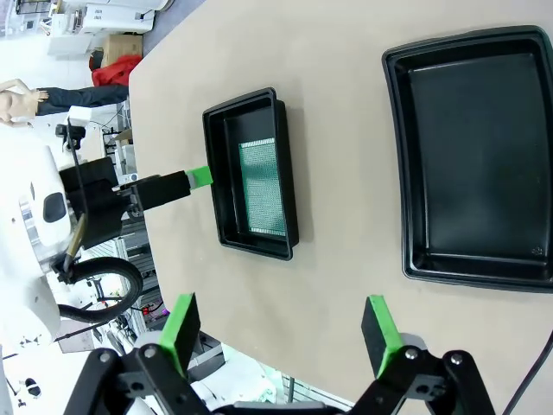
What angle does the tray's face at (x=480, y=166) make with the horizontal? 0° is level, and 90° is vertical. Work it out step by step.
Normal (right, down, forward): [-0.68, 0.18, -0.71]
Up: [-0.69, 0.19, -0.70]
Result: 1°
